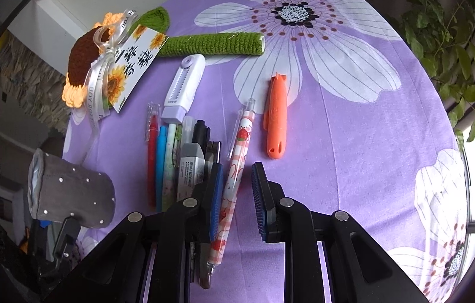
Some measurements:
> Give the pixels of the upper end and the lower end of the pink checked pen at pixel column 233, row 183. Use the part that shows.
column 251, row 98 and column 214, row 265
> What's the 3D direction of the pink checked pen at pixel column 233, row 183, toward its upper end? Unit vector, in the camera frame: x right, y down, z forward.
[0.21, -0.96, 0.20]
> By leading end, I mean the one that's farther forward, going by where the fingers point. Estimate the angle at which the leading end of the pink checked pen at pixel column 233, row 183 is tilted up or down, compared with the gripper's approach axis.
54° up
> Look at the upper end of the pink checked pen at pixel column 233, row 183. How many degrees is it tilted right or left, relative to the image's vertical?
12° right
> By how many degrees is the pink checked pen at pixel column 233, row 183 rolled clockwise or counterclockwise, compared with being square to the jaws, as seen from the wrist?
15° clockwise
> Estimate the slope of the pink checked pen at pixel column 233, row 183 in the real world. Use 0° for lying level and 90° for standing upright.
2°
